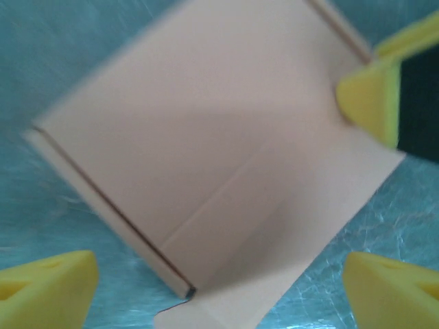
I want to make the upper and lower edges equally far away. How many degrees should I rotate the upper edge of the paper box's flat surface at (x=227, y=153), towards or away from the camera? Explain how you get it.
Normal (right, down, forward): (0.15, -0.06, -0.99)
Result: Turn it towards the camera by 6 degrees.
